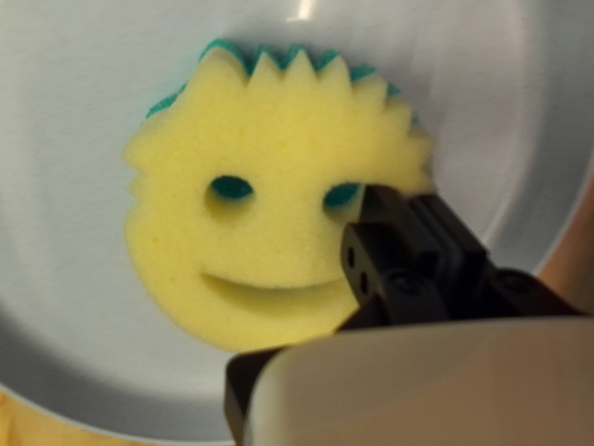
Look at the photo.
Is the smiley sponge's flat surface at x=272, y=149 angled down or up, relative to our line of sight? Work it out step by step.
Normal (right, down, forward): x=0.14, y=0.39, z=-0.91
Result: down
